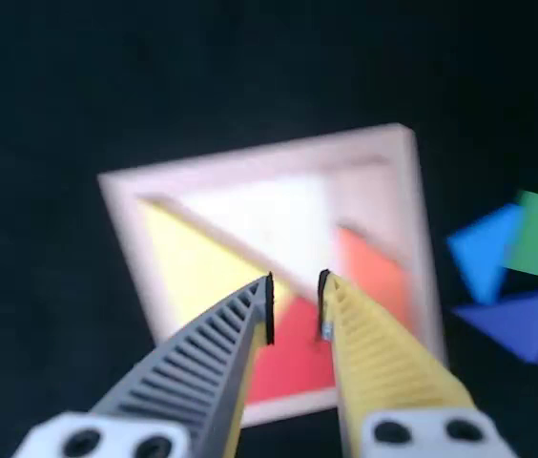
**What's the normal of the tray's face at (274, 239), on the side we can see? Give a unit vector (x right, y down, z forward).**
(0.02, 0.24, -0.97)

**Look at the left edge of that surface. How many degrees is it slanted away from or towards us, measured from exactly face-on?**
Towards by 2°.

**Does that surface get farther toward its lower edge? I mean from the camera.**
Yes.

